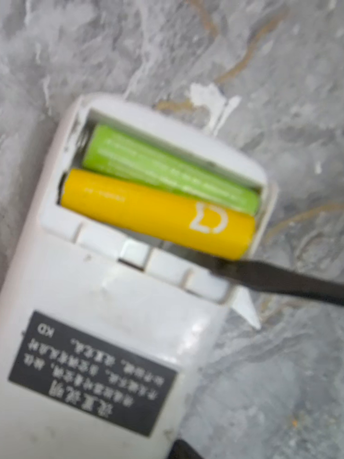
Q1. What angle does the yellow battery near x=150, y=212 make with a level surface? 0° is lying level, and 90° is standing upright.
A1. 1°

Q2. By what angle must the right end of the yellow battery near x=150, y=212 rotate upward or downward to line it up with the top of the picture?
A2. turn it upward by 18°

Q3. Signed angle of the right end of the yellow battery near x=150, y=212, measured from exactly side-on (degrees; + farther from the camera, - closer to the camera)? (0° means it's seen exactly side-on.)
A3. 16

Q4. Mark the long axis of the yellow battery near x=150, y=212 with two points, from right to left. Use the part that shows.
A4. x=250, y=243 and x=63, y=184

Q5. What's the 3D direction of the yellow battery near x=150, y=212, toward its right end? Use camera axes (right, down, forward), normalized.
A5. [0.89, 0.31, 0.33]

